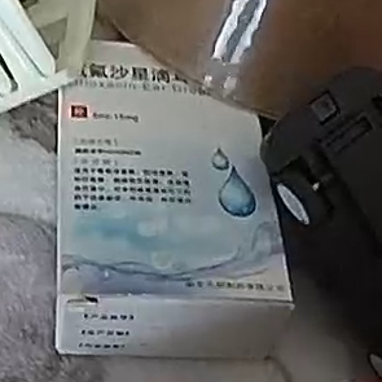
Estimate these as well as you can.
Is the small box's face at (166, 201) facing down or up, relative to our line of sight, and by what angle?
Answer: Up by 35 deg.
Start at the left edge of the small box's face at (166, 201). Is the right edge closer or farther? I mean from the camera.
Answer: Farther.
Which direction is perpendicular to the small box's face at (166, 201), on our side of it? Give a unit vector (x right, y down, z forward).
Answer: x=0.19, y=-0.57, z=-0.80
